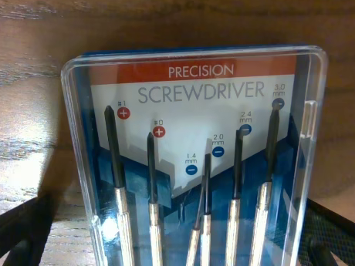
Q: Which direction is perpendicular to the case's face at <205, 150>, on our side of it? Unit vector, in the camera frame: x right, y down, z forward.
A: [0.08, 0.30, -0.95]
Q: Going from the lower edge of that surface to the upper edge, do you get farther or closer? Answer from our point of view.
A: Closer
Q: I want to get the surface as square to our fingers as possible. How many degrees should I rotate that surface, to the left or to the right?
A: Turn it 3 degrees to the left
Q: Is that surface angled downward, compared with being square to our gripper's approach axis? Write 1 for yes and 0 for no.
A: 0
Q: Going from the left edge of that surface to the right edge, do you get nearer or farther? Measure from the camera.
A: Farther
